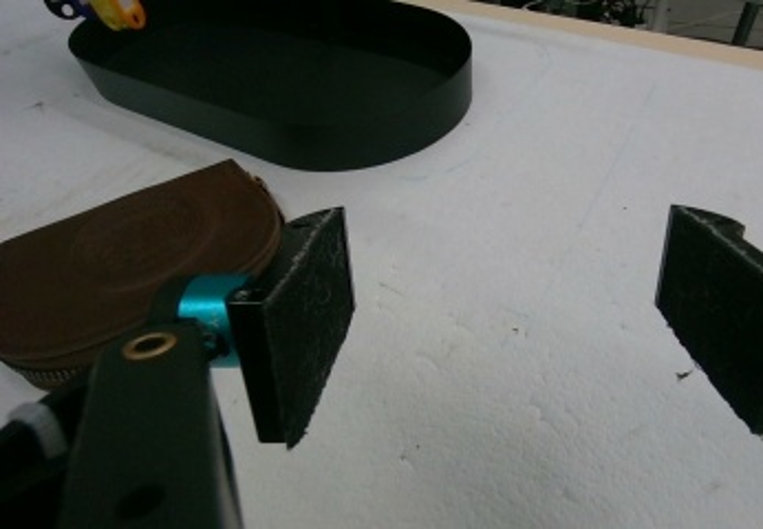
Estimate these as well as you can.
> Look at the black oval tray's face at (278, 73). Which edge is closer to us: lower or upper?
Lower
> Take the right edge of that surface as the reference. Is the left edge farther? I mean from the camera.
Yes
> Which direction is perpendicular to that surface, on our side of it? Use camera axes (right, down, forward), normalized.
(-0.18, -0.65, -0.74)
